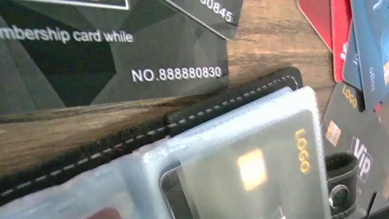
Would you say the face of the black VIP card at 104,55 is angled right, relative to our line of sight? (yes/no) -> yes
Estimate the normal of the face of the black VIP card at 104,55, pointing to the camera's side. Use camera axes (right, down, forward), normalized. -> x=0.56, y=0.02, z=-0.83
